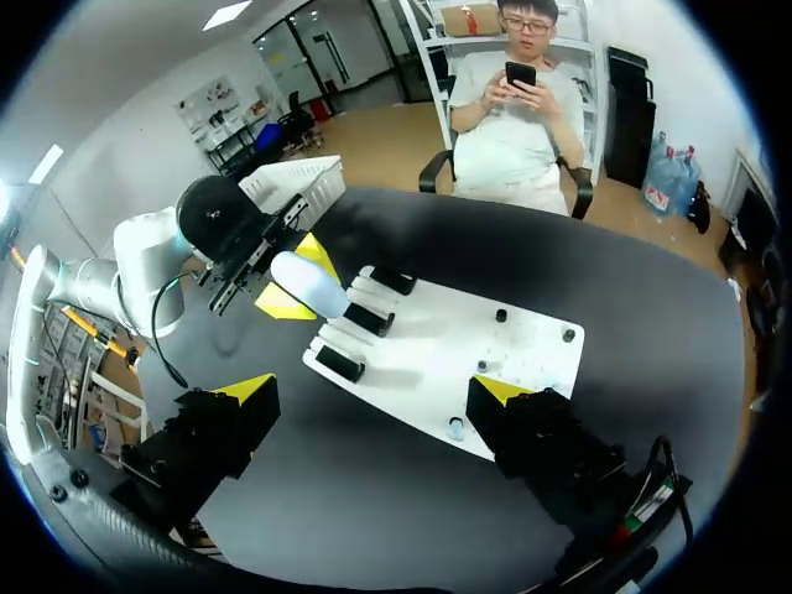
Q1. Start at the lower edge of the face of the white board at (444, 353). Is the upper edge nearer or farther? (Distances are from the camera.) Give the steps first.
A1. Normal (right, down, forward): x=-0.27, y=-0.54, z=-0.80
Result: Farther.

